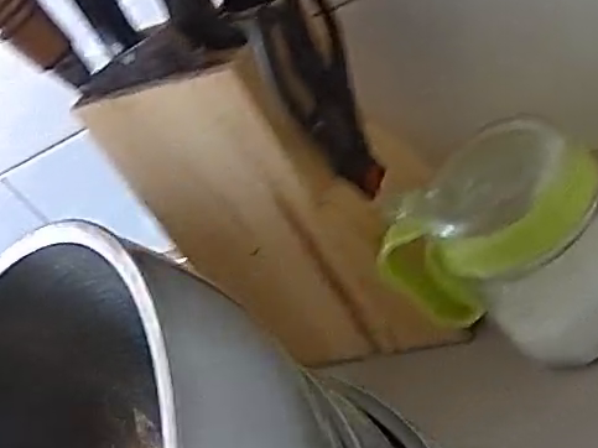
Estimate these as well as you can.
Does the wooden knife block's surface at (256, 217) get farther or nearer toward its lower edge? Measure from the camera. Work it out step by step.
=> Normal (right, down, forward): (-0.37, 0.70, -0.61)
Result: Farther.
